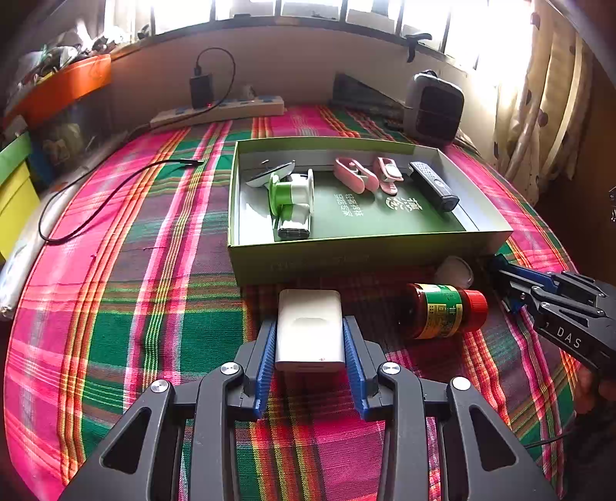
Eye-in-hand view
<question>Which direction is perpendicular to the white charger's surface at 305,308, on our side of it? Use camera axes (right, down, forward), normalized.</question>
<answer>[0.01, -0.70, -0.71]</answer>
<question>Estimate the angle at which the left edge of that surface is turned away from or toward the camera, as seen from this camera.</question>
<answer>toward by 1 deg</answer>
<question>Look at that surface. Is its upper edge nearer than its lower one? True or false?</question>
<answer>false</answer>
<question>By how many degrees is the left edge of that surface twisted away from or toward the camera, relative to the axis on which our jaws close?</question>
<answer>0 deg</answer>
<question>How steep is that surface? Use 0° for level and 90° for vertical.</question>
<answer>5 deg</answer>
